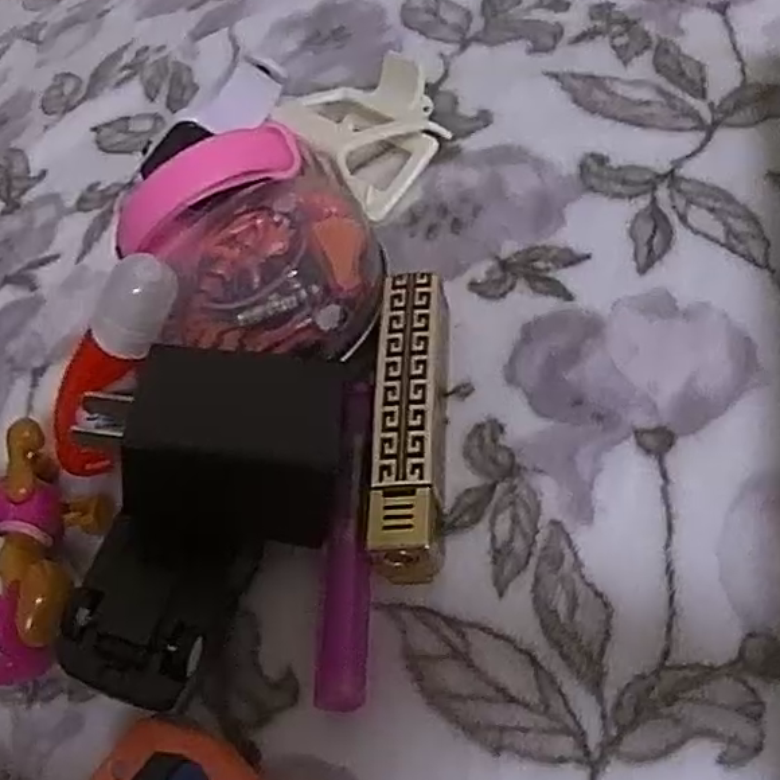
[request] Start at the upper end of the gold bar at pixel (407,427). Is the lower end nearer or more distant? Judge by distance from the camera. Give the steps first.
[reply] Ends: lower (403,583); upper (415,271)
Axis, upper to lower (right, down, forward): (-0.04, 0.85, -0.53)
Result: Nearer.
